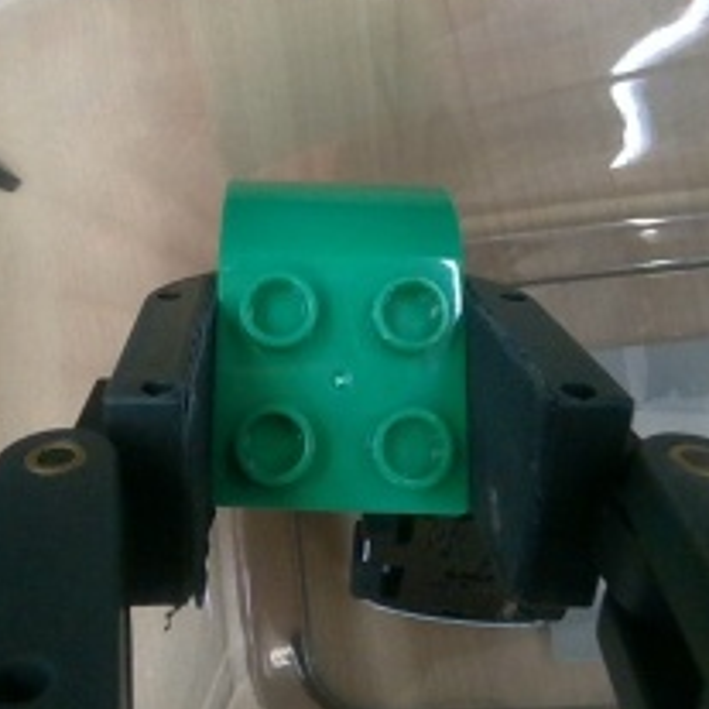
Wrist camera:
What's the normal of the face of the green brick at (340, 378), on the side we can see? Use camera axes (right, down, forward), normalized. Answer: [0.10, 0.07, -0.99]
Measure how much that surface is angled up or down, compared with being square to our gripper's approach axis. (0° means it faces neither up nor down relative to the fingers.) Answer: Up by 18°
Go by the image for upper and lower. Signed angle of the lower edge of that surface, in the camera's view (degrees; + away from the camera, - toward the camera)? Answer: 6
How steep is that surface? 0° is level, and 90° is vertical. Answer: 5°
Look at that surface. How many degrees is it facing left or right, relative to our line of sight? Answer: Right by 4°
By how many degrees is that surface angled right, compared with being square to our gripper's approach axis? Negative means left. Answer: -2
